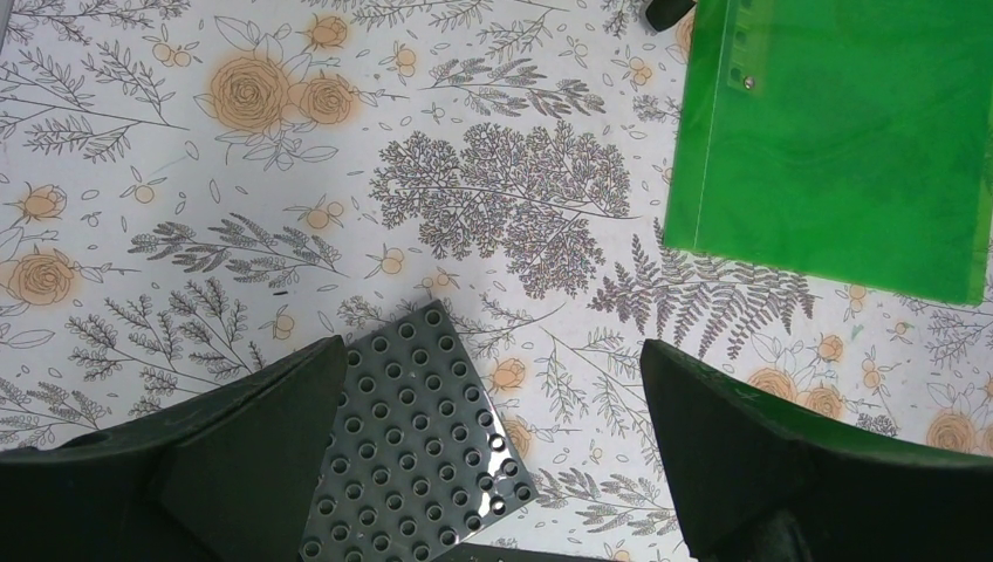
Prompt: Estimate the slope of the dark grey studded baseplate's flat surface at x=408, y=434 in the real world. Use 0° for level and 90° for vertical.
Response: 1 deg

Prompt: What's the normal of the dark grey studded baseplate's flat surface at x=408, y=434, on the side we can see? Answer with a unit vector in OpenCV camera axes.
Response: [0.18, -0.03, -0.98]

